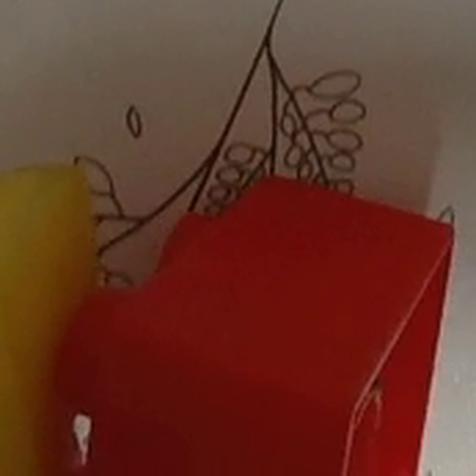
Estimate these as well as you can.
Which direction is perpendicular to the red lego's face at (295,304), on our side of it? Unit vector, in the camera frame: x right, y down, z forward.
(0.12, -0.88, -0.45)
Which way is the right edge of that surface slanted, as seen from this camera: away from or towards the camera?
away from the camera
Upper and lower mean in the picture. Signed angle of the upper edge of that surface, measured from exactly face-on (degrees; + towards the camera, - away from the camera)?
-60
